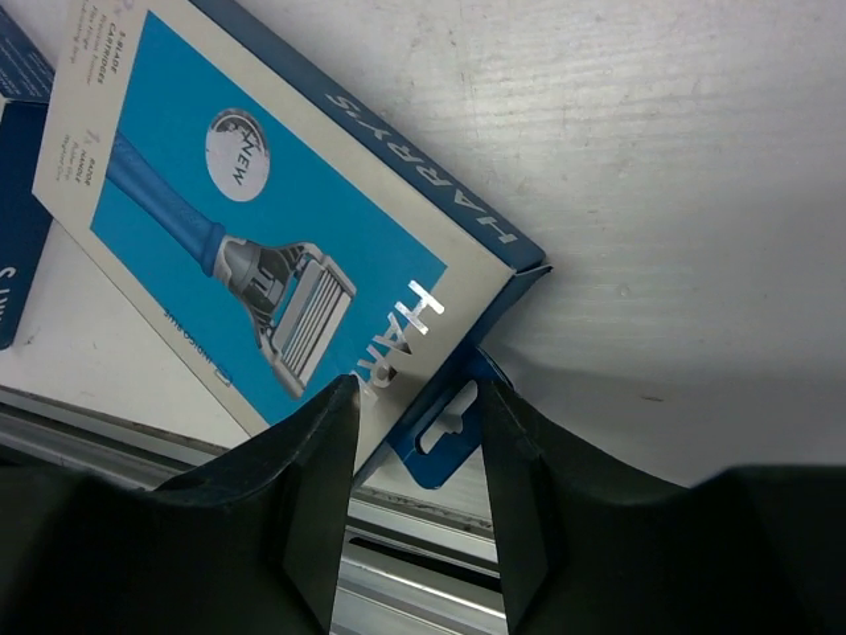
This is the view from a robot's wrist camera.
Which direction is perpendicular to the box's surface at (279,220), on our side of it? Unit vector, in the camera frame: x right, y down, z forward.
[-0.46, 0.23, -0.85]
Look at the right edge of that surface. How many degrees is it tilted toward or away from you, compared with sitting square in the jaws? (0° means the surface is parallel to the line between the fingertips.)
Toward by 28°
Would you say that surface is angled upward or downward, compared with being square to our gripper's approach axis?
Up
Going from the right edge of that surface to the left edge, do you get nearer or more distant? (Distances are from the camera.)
More distant
